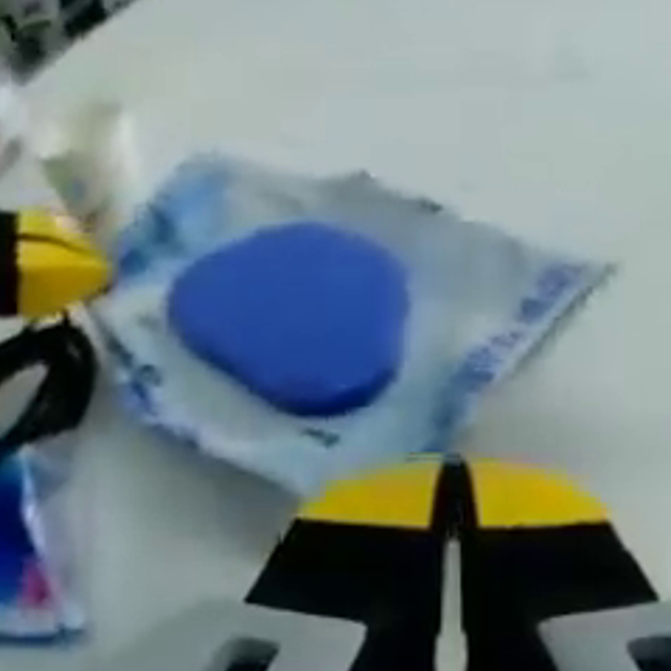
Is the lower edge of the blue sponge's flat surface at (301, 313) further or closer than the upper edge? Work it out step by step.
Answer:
Normal (right, down, forward): x=-0.33, y=-0.52, z=-0.79
Result: closer
